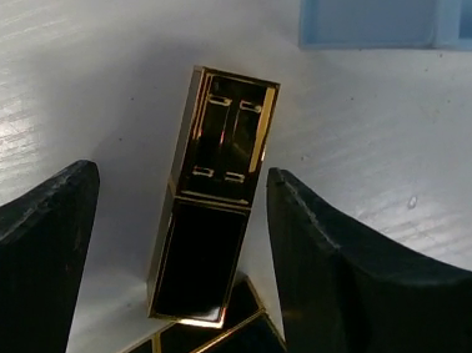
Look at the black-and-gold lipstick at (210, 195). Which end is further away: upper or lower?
lower
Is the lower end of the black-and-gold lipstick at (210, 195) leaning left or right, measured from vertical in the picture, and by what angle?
left by 12°
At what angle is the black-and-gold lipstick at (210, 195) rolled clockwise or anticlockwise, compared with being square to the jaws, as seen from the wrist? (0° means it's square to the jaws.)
clockwise by 16°
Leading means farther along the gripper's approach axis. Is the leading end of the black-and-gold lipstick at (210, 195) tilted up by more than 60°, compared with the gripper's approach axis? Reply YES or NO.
NO
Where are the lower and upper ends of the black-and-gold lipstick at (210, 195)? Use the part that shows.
(182, 325) and (237, 74)
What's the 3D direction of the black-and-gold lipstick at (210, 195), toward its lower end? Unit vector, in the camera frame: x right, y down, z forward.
[-0.22, 0.96, 0.19]
